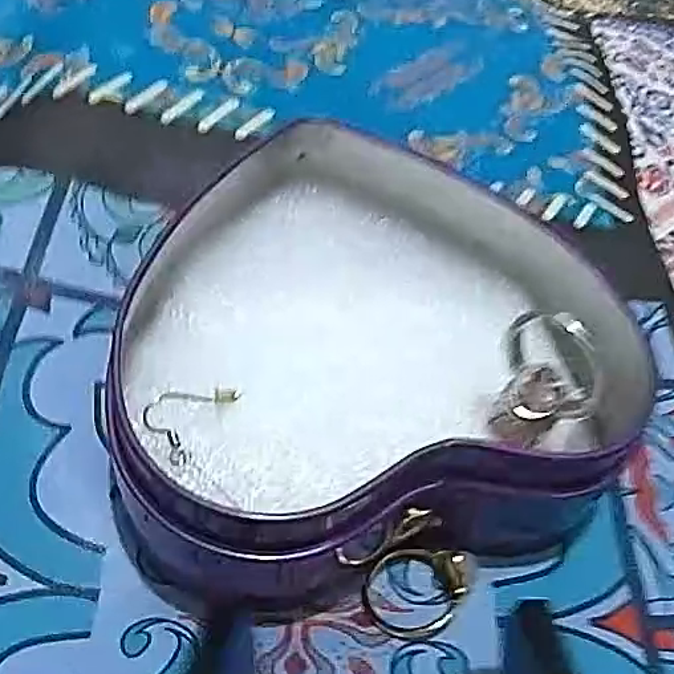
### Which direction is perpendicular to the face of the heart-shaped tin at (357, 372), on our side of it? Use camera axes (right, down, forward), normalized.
x=0.07, y=-0.69, z=-0.72

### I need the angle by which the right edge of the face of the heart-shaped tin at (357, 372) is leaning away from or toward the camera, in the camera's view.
Away by 7 deg.

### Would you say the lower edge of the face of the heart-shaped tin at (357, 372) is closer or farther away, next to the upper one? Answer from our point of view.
Closer.

